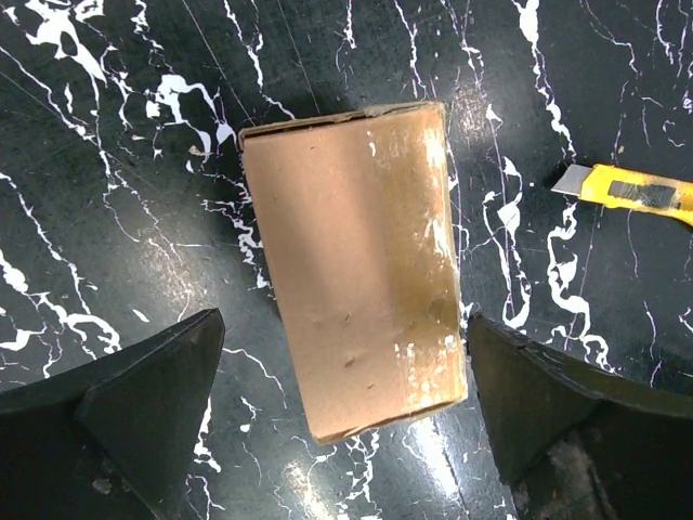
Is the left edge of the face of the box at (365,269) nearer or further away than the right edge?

Nearer.

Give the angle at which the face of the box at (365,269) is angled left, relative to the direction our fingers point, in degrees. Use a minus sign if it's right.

-14

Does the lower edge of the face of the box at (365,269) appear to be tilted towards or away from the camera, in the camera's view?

Away from the camera.

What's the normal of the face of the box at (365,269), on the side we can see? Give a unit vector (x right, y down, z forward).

[0.21, 0.30, -0.93]

